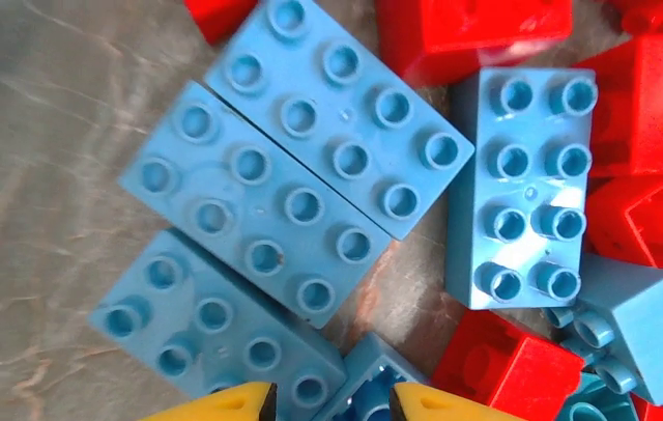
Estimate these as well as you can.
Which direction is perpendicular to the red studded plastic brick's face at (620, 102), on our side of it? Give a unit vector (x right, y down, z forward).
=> [-0.99, 0.02, -0.13]
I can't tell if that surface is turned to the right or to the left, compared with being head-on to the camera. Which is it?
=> left
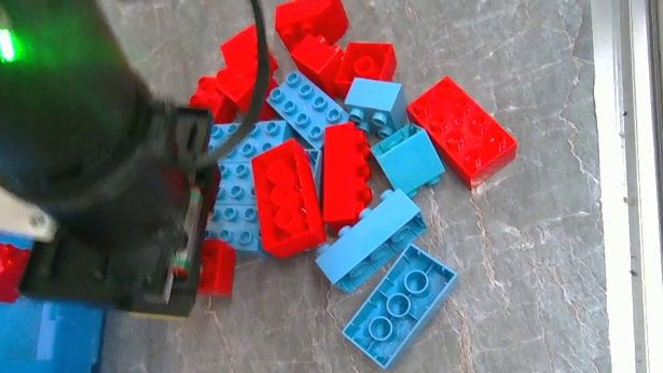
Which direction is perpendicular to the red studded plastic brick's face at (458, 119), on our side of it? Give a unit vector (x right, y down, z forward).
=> [-0.32, -0.39, -0.86]
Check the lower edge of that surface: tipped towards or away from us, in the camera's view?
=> towards
